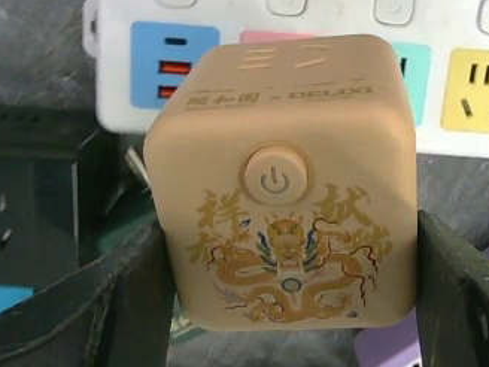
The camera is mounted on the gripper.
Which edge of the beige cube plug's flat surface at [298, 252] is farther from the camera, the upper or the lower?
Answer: lower
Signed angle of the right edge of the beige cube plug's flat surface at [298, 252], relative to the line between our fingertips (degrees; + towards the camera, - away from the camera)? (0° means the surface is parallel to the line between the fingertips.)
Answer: 4
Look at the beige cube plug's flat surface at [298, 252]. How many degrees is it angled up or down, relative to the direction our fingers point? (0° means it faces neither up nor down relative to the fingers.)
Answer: 26 deg up
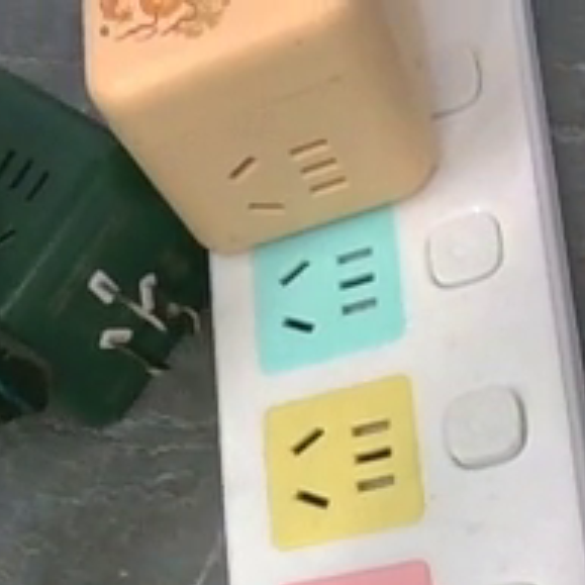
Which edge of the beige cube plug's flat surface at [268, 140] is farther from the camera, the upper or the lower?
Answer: lower
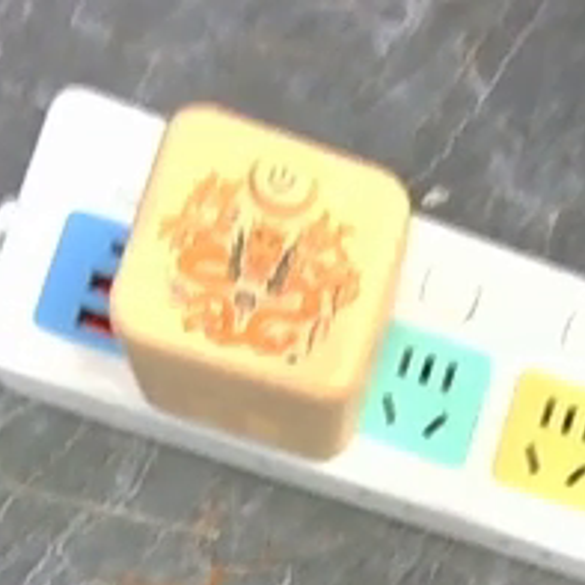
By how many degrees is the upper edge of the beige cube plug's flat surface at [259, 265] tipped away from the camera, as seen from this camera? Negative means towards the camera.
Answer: 23
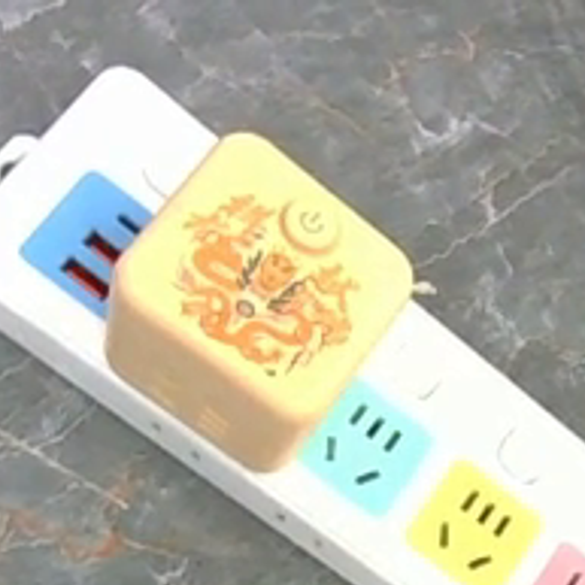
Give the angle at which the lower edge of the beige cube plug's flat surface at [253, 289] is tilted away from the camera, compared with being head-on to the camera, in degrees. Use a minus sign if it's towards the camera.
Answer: -22
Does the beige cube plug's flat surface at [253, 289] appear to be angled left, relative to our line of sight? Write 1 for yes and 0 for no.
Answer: 0
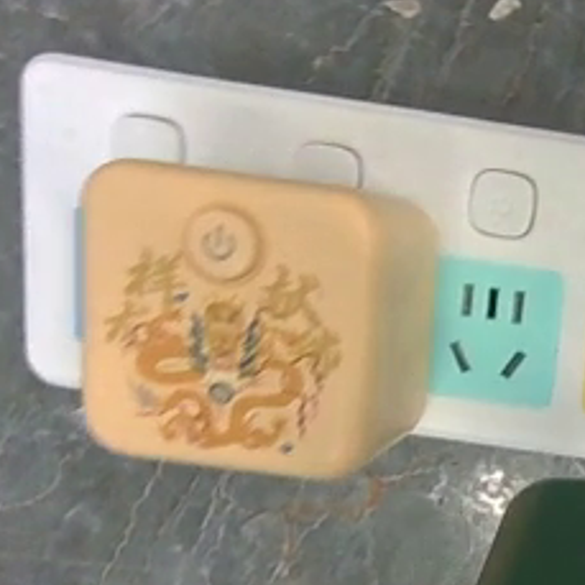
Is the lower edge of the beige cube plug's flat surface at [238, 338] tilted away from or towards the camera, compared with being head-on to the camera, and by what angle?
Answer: 7 deg away
